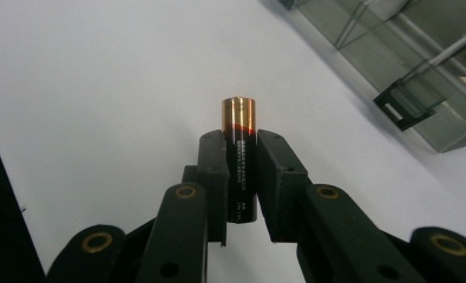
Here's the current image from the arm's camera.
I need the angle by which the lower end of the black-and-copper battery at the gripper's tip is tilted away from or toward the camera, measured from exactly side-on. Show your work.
Ends: lower <243, 222>; upper <241, 97>
Axis, upper to lower (right, down, forward): x=0.01, y=0.99, z=-0.10
Result: 2° toward
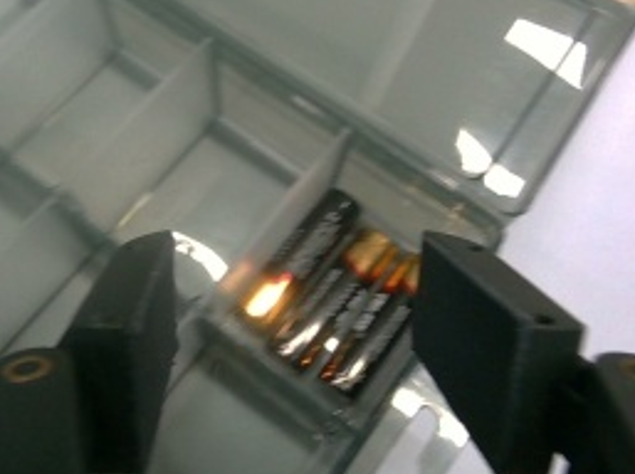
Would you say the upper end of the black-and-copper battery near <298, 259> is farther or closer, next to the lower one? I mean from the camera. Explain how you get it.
Ends: upper <348, 196>; lower <249, 321>
Axis, lower to upper (right, down, forward): x=0.58, y=-0.74, z=0.35
Result: farther
